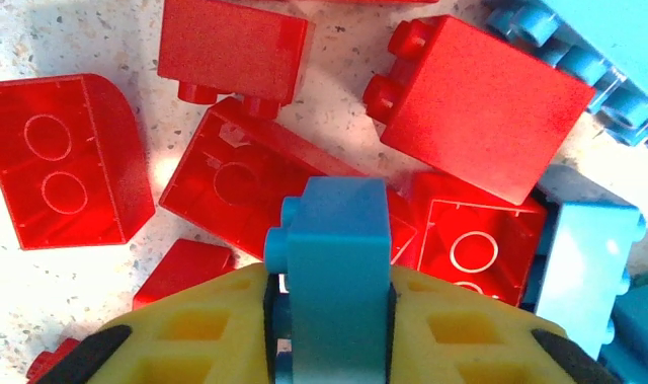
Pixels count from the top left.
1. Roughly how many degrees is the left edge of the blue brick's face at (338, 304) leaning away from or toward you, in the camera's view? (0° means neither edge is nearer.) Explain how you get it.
Normal (right, down, forward): x=-0.06, y=0.40, z=-0.92
Result: Away by 2 degrees.
